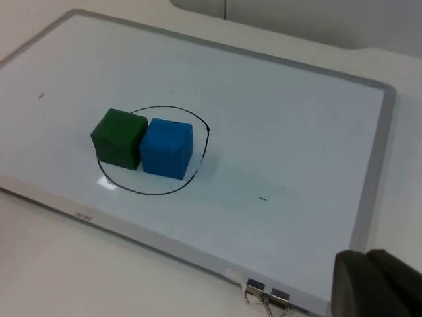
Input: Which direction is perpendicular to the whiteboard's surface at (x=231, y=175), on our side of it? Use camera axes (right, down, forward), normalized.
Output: x=0.02, y=-0.68, z=-0.74
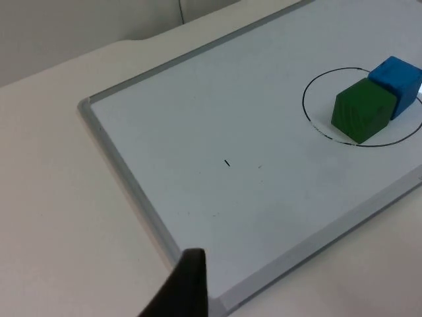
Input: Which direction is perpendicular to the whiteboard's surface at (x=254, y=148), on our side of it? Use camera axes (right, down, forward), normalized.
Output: x=-0.12, y=-0.66, z=-0.75
